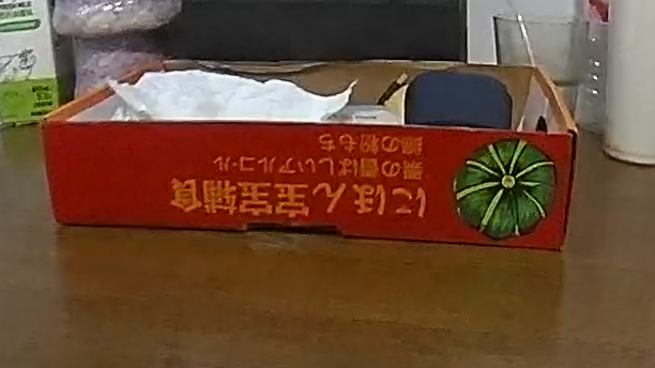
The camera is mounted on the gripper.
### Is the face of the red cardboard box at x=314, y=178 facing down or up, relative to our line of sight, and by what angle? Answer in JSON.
{"direction": "down", "degrees": 22}

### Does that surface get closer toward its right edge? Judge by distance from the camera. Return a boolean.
true

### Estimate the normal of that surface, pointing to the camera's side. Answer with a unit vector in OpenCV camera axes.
(-0.15, 0.37, -0.92)

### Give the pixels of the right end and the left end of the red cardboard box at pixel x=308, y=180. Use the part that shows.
x=573, y=200 and x=41, y=167

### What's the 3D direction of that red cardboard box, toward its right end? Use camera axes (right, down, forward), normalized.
(0.99, 0.06, -0.14)

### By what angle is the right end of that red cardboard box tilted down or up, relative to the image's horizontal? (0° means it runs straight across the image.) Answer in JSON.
{"direction": "down", "degrees": 4}

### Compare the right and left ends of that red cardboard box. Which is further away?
left

